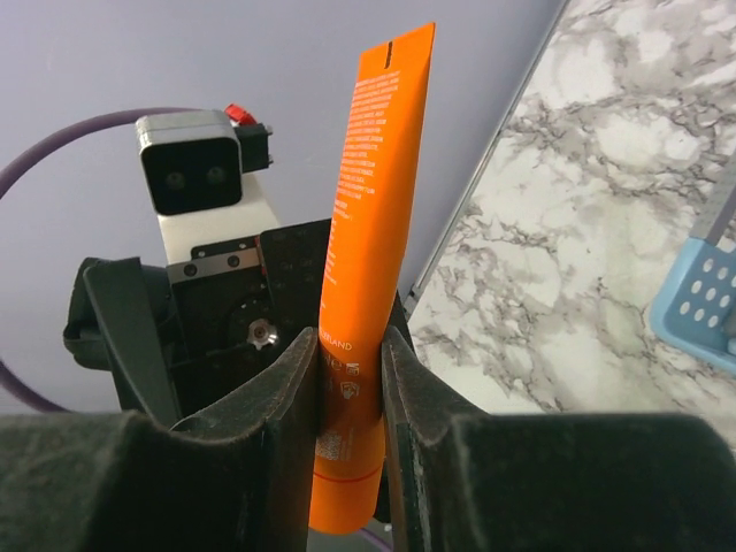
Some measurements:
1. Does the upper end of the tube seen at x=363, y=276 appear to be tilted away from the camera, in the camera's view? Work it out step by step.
Ends: upper x=390, y=18; lower x=335, y=533
Axis, lower to upper (right, down, forward): x=0.11, y=-0.98, z=-0.19
Result: no
